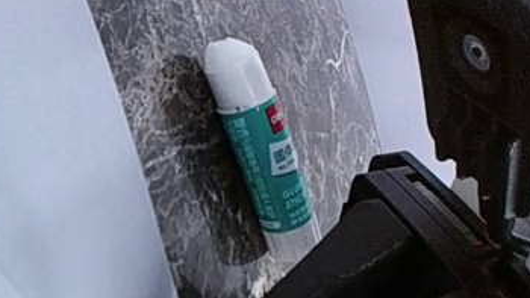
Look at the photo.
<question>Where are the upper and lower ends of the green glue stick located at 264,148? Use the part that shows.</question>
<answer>224,38 and 298,260</answer>
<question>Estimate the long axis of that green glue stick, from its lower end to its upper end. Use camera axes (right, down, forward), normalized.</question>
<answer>(-0.29, -0.90, -0.32)</answer>
